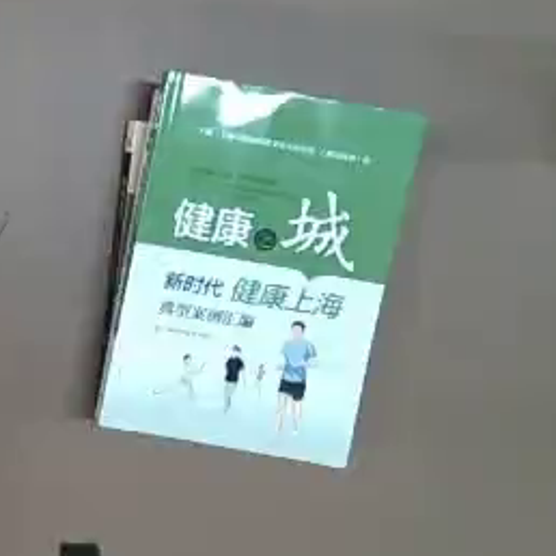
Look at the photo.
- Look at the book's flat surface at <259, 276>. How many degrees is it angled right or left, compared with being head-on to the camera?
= 19° right
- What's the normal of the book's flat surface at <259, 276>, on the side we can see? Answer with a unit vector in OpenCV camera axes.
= x=0.34, y=0.13, z=-0.93
